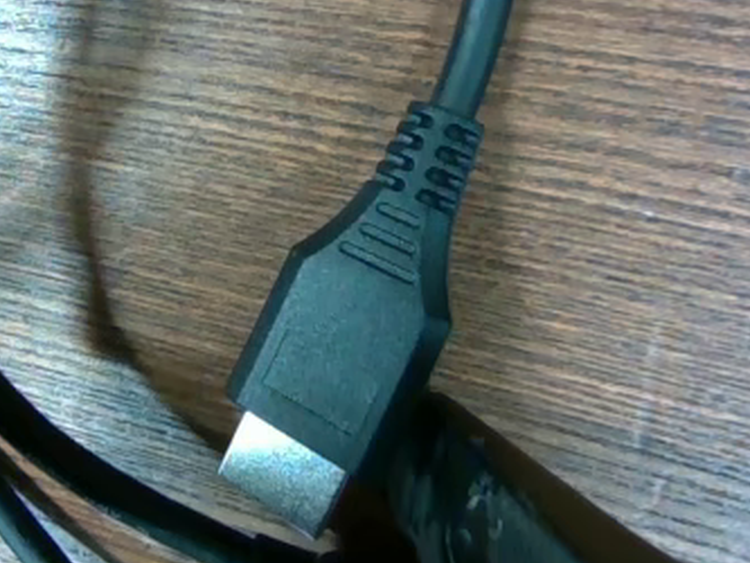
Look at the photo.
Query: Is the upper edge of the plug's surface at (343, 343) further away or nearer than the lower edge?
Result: nearer
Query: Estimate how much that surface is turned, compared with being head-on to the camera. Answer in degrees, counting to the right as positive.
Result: -7
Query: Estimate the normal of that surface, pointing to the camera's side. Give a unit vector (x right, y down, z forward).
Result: x=-0.07, y=0.15, z=-0.99
